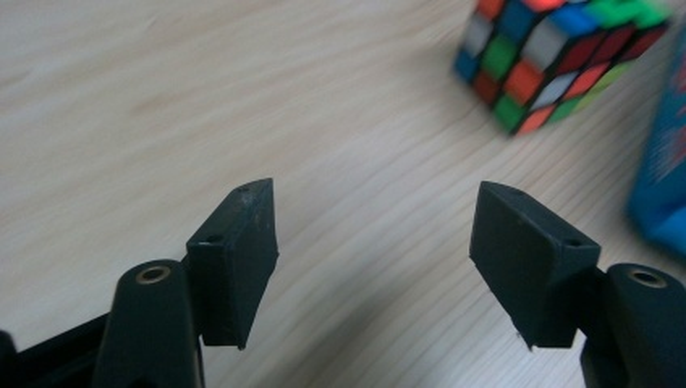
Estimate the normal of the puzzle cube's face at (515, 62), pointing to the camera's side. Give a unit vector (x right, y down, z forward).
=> [-0.90, 0.35, -0.26]
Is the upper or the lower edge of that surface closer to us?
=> upper
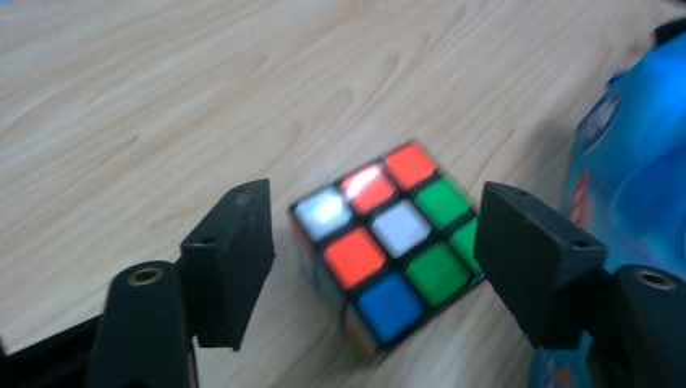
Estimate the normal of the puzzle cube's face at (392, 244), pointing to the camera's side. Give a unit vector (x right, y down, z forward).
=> [0.04, -0.53, -0.84]
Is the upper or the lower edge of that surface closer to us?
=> lower
